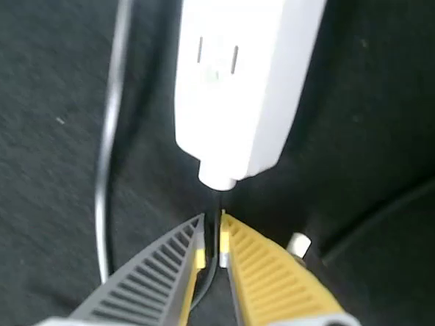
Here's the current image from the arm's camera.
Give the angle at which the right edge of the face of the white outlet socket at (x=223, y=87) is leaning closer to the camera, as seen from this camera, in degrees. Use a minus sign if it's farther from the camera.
33
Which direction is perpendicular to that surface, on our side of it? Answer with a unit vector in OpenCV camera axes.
x=-0.56, y=0.24, z=-0.79
